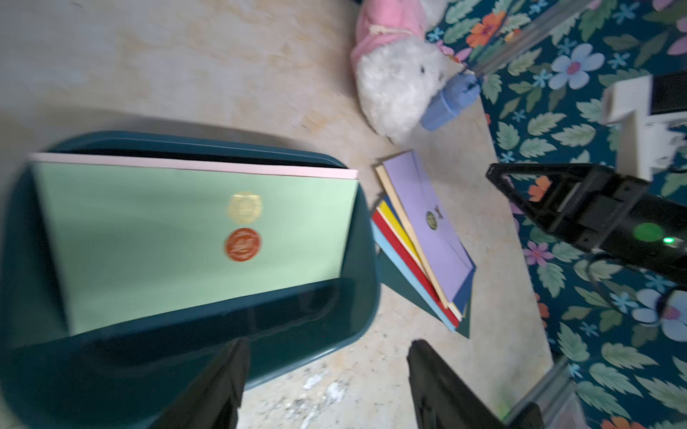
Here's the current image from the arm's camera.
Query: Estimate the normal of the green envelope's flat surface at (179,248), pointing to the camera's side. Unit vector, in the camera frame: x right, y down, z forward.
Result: (0.56, 0.34, -0.76)
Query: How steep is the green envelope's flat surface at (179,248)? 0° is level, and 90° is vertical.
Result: 34°
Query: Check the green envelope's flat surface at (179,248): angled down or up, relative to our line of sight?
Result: Down
